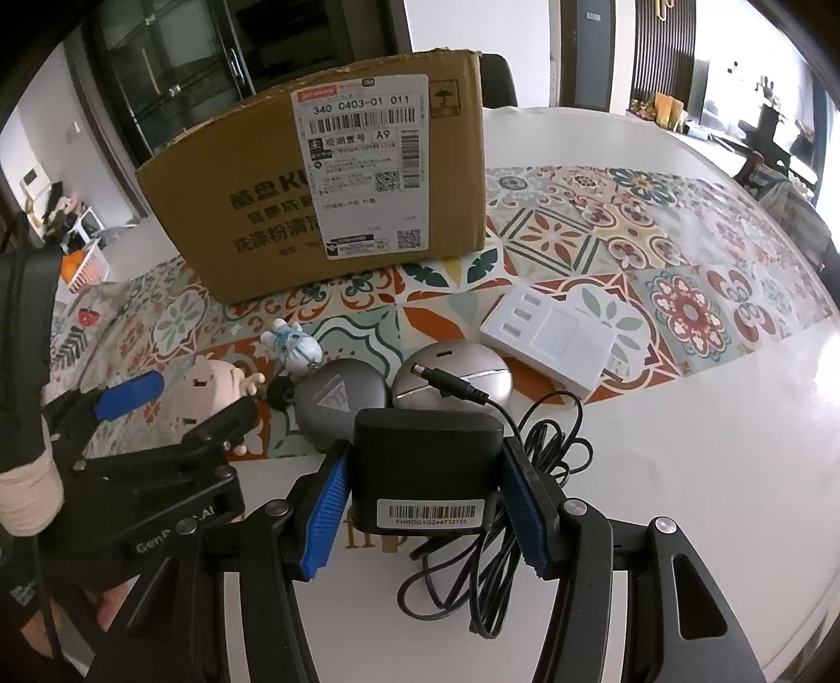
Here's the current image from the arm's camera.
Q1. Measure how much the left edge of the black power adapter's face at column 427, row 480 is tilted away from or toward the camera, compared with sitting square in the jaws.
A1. Toward the camera by 3°.

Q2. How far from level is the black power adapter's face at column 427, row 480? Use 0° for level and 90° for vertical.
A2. 25°.

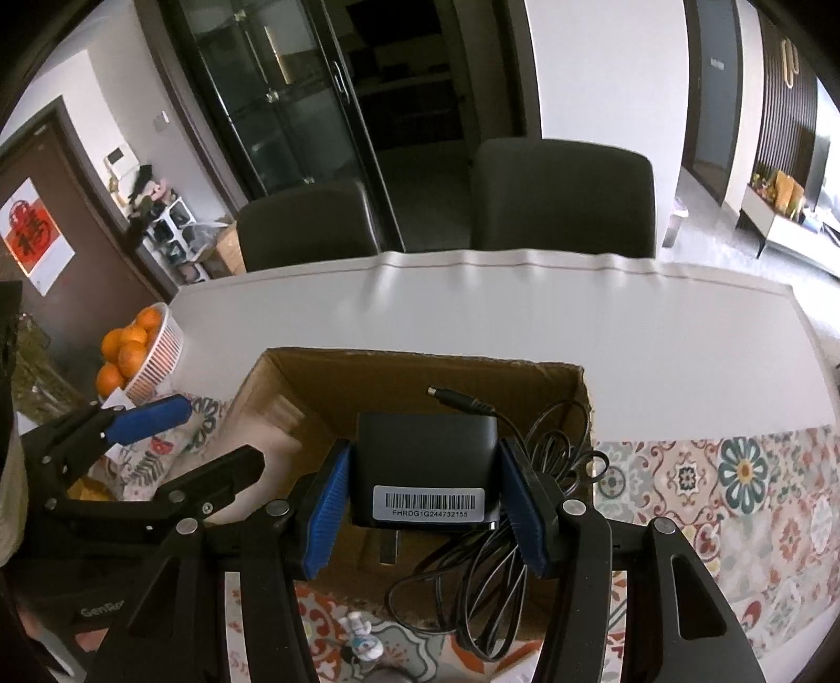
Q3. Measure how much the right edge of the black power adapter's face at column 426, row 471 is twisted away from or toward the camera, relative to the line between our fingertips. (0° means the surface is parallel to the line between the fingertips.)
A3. Away from the camera by 1°.

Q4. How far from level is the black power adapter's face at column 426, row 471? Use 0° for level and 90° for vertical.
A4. 17°.

